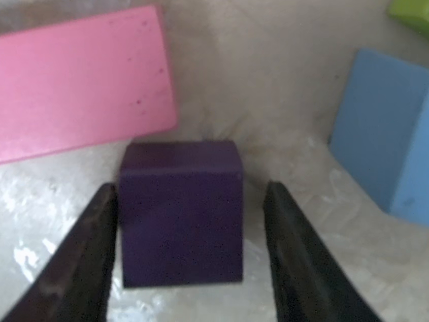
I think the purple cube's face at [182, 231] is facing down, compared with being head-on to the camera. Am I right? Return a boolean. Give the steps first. Normal (right, down, forward): (0.09, 0.41, -0.91)
Result: True
